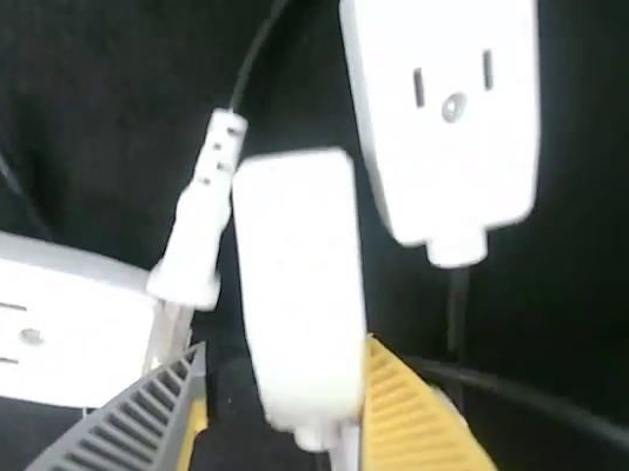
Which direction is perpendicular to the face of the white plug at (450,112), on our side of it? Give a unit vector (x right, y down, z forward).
[0.11, 0.31, -0.94]
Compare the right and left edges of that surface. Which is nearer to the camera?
the left edge
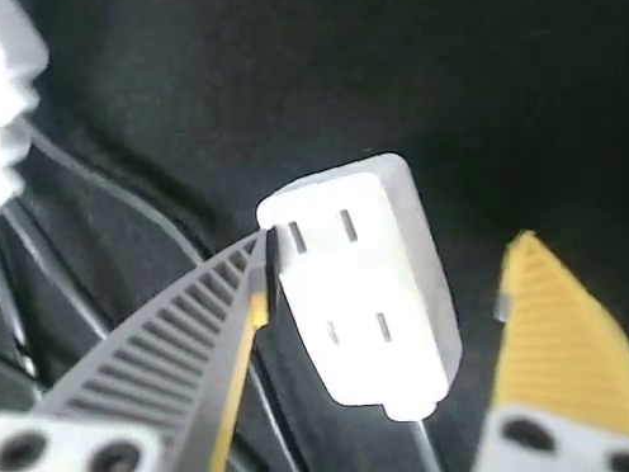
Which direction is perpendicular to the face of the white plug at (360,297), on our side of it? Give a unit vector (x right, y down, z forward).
[-0.29, 0.36, -0.89]
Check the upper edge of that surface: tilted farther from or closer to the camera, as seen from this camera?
closer to the camera
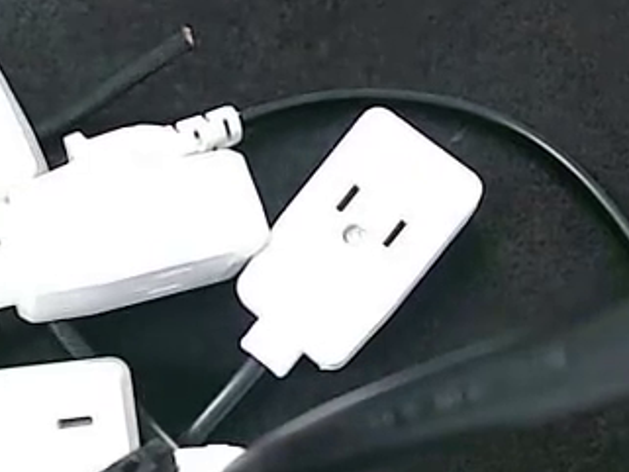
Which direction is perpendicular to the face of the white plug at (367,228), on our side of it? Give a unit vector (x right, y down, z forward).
[-0.09, -0.29, -0.95]
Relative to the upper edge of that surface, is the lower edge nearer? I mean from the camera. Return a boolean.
true
